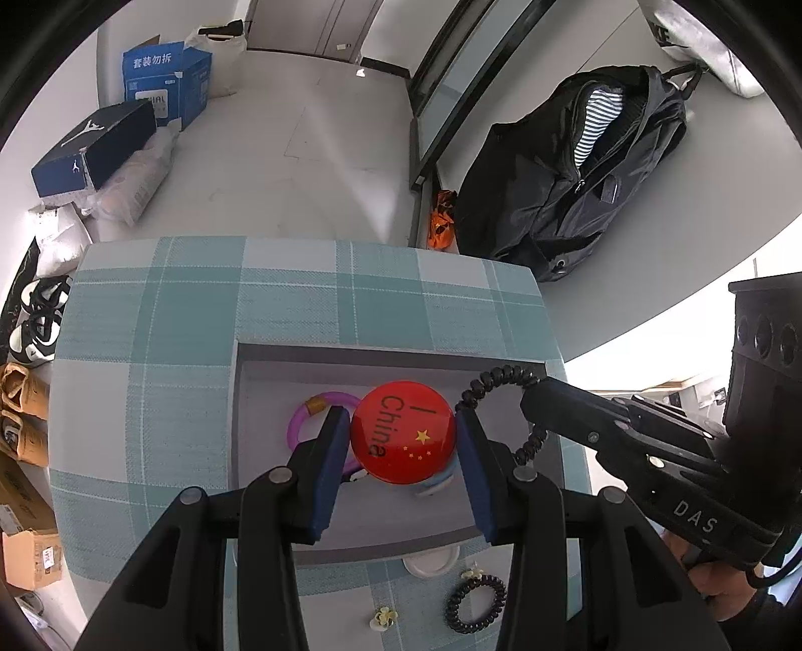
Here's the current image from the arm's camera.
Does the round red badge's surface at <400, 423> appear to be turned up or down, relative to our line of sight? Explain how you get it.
Normal (right, down, forward): [-0.14, -0.53, -0.84]
Result: up
